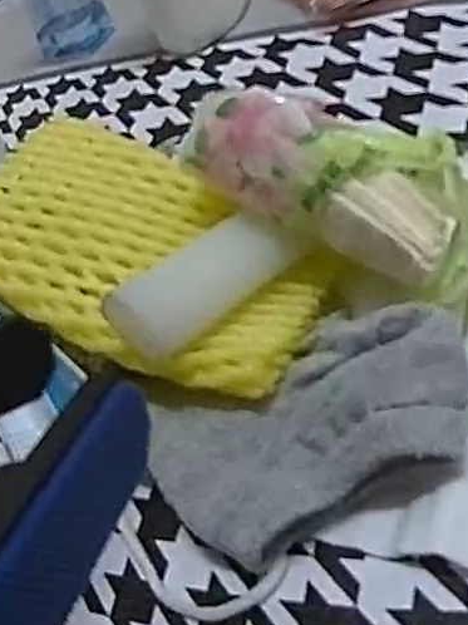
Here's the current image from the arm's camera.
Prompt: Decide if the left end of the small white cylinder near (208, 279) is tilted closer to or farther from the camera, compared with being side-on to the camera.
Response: closer to the camera

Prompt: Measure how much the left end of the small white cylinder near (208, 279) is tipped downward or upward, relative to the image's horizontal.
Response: downward by 34°

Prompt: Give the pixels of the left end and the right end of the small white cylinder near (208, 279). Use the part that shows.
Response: (119, 339) and (297, 220)

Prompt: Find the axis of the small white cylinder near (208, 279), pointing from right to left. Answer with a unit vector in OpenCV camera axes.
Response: x=-0.71, y=0.51, z=-0.48

